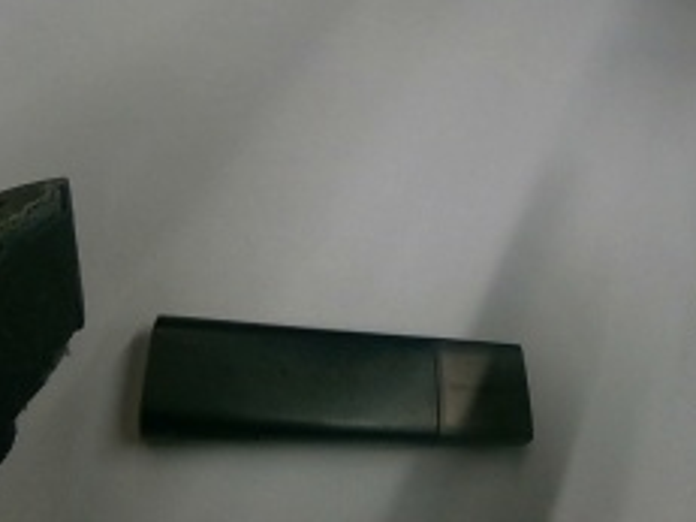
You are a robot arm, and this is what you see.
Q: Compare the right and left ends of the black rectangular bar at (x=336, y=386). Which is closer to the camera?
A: the left end
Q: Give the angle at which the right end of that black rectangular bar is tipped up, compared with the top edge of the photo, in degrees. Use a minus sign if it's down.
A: -3
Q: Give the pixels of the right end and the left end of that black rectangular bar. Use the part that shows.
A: (x=529, y=396) and (x=145, y=376)
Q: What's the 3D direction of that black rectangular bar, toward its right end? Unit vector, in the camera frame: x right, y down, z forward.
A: x=0.98, y=0.08, z=0.18
